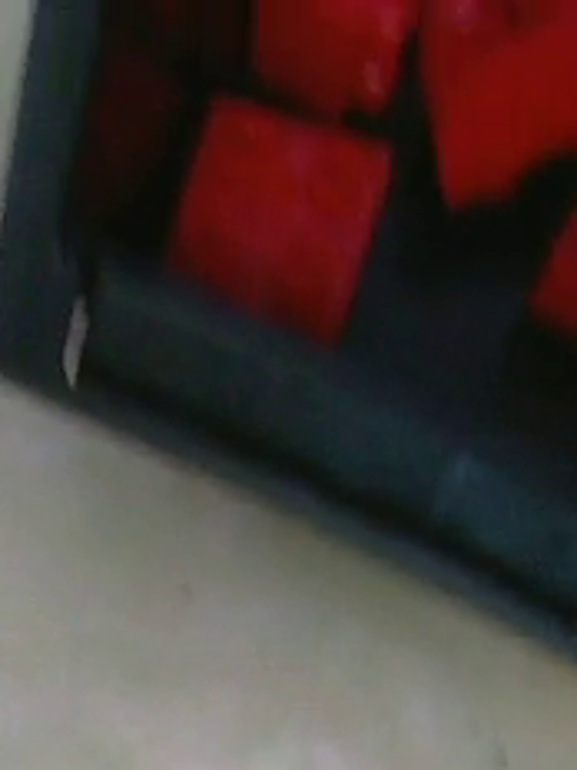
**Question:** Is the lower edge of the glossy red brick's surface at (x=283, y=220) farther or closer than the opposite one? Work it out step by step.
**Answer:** Normal (right, down, forward): x=0.10, y=-0.32, z=-0.94
Result: Closer

